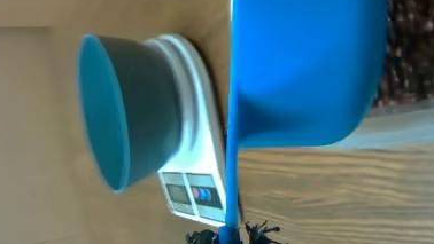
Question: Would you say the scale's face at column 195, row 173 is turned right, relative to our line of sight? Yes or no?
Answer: no

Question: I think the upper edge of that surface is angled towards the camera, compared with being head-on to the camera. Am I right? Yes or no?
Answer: yes

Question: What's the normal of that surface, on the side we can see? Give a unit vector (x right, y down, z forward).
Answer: (-0.82, 0.25, -0.52)

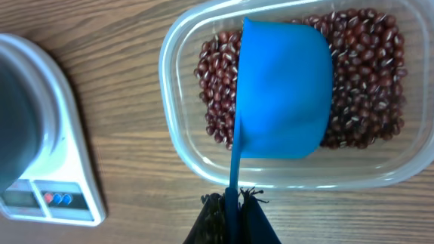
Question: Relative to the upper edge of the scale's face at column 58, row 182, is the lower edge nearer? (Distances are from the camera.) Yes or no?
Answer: no

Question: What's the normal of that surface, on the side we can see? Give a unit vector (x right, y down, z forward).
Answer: (-0.30, 0.35, -0.89)

